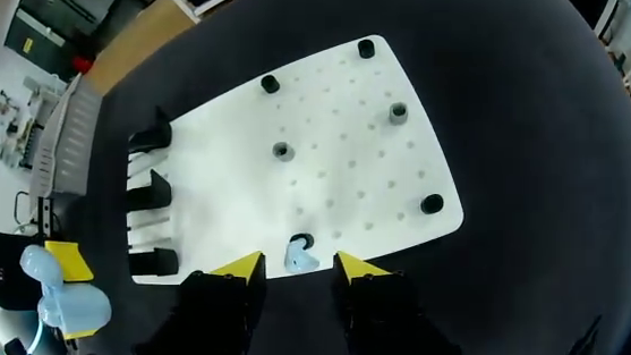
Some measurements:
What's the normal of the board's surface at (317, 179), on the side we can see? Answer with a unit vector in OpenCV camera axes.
(-0.26, -0.23, -0.94)

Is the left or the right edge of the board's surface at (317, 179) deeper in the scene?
Left.

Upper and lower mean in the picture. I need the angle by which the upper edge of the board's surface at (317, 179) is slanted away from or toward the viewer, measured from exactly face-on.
Away by 13 degrees.

